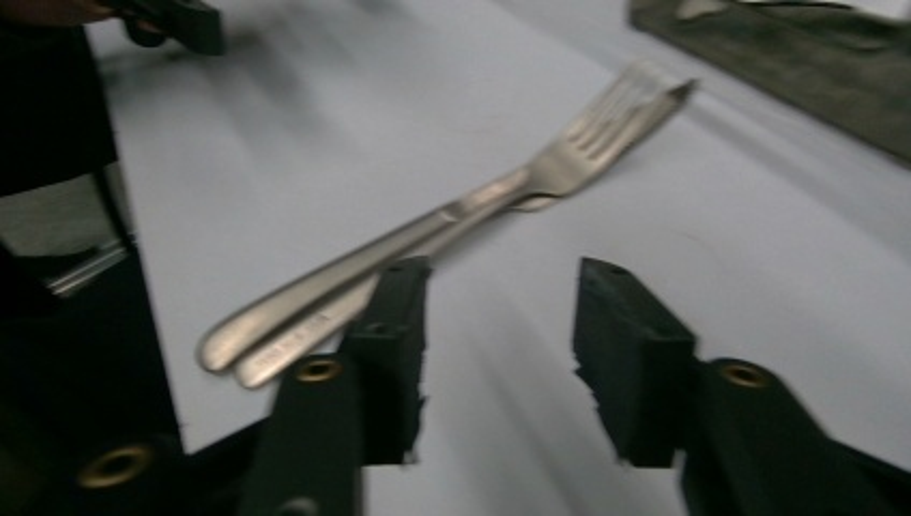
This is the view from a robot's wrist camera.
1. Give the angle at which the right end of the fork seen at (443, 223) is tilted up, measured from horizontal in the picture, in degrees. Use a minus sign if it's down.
28
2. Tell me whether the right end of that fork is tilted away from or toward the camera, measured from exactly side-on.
away
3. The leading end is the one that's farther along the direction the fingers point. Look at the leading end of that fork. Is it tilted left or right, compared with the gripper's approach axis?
right
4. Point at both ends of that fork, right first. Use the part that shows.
(696, 90) and (195, 354)
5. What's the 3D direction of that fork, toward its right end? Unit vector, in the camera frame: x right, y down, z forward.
x=0.87, y=-0.47, z=0.13
